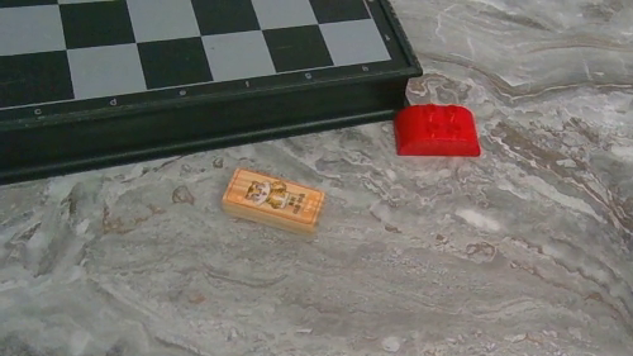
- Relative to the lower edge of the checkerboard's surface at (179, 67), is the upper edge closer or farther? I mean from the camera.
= Farther
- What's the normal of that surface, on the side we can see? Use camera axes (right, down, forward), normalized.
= [0.01, -0.59, -0.81]
